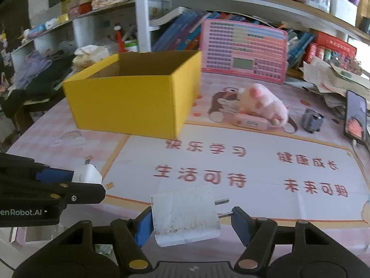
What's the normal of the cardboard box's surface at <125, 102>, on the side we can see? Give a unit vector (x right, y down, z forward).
x=-0.25, y=0.61, z=-0.75
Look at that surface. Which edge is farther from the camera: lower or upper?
Lower.
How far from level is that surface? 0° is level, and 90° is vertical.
89°.
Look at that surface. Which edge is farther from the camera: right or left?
Left.
